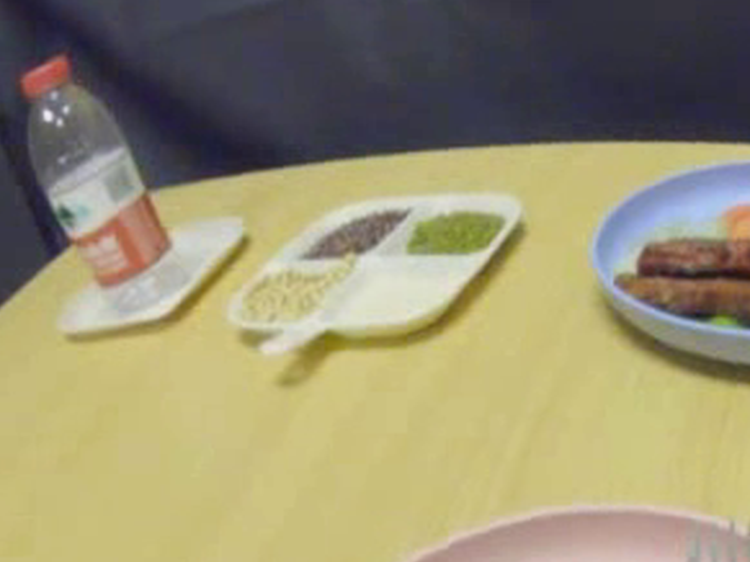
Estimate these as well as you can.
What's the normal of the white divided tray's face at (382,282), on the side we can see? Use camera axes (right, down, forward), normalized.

(-0.23, -0.84, -0.49)

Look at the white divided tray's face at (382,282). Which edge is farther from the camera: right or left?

the left edge

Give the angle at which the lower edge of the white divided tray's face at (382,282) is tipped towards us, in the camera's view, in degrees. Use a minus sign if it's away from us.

60

